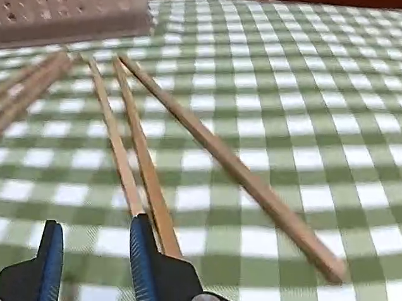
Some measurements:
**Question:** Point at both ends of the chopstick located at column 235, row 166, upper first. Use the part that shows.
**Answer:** column 118, row 56 and column 343, row 281

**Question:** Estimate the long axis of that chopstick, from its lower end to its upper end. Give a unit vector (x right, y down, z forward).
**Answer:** [-0.48, -0.50, 0.72]

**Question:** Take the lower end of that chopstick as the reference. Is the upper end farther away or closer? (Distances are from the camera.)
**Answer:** farther away

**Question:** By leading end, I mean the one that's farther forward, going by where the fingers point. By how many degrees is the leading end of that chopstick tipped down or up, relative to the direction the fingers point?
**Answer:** 14° up

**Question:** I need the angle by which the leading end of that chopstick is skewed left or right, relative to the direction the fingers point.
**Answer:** 16° left

